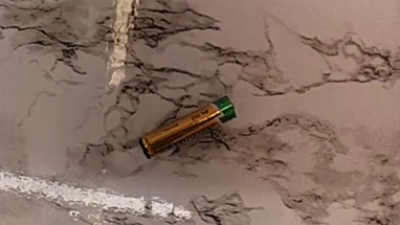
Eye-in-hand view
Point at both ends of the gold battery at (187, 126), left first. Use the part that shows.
(142, 148) and (233, 104)
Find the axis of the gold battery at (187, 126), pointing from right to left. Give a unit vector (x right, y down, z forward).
(-0.90, 0.43, -0.08)
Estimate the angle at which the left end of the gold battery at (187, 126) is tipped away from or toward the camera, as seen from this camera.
toward the camera by 2°
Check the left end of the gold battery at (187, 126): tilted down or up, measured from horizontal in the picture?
down
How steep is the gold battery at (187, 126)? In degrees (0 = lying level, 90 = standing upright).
1°
